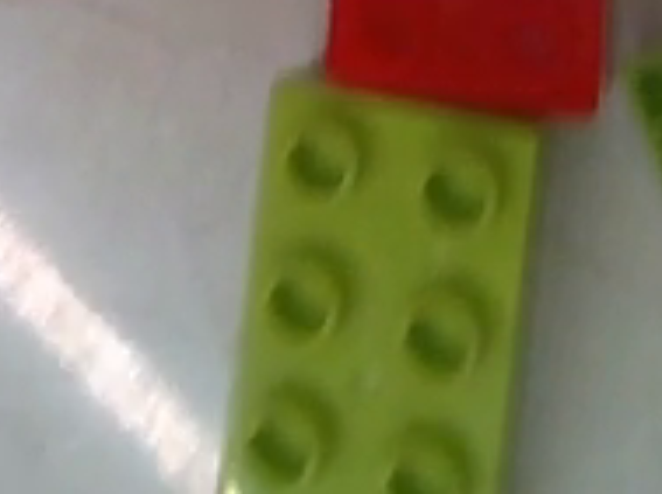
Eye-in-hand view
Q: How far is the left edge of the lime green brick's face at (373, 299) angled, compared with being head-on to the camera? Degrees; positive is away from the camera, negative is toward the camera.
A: 5
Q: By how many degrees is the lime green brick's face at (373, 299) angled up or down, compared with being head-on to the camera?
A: Down by 8°
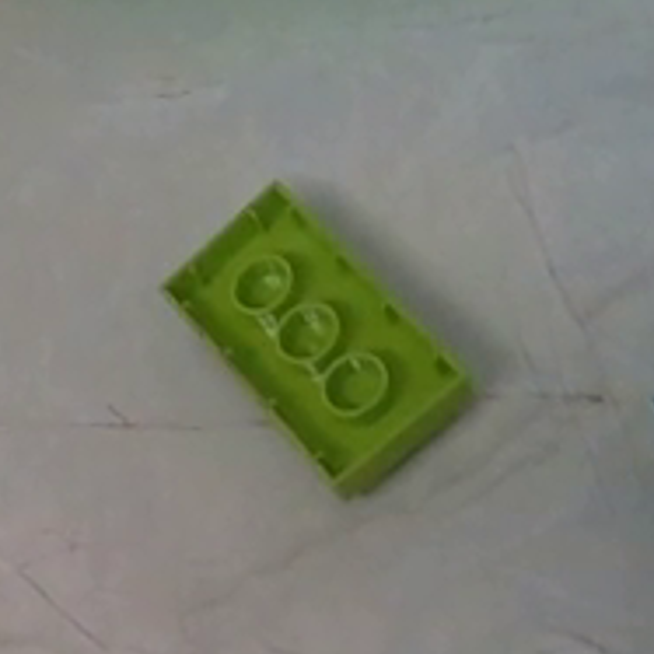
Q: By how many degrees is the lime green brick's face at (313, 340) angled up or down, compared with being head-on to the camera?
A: Up by 27°
